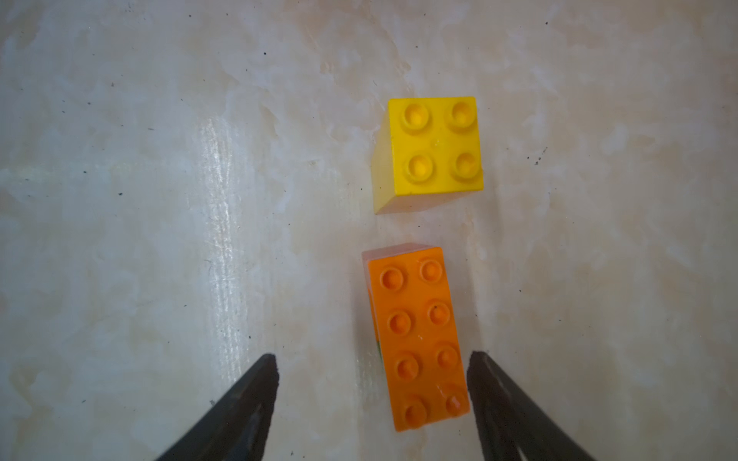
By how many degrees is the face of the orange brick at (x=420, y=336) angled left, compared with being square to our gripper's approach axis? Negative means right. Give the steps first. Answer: Normal (right, down, forward): x=0.09, y=-0.07, z=-0.99
Fingers: x=0.01, y=-0.47, z=0.88
Result: -7
